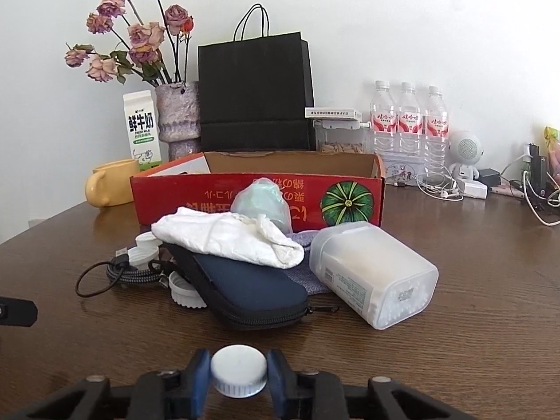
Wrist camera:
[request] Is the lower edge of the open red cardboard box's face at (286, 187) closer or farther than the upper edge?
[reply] farther
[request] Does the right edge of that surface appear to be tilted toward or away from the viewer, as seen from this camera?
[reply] toward the viewer
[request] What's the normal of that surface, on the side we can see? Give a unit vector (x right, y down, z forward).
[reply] [-0.25, 0.33, -0.91]
